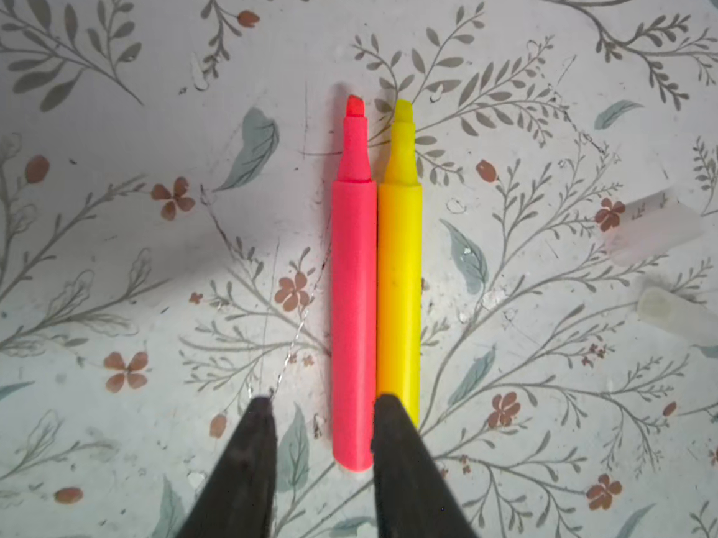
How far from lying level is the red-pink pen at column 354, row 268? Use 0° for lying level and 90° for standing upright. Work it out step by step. Ends: upper column 354, row 95; lower column 352, row 470
Axis, lower to upper (right, down, forward): x=0.01, y=-0.95, z=-0.32
Up: x=0.31, y=0.30, z=-0.90
Result: 0 degrees
